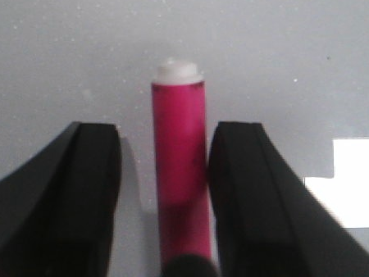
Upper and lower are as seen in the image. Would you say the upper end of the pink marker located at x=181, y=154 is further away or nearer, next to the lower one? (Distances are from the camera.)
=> nearer
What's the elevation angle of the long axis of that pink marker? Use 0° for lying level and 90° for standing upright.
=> 3°
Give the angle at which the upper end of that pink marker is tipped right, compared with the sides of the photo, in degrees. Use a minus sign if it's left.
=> -3
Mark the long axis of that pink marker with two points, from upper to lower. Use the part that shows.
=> x=175, y=59 and x=187, y=263
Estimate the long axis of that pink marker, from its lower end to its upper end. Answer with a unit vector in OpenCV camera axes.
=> [-0.05, -0.95, -0.31]
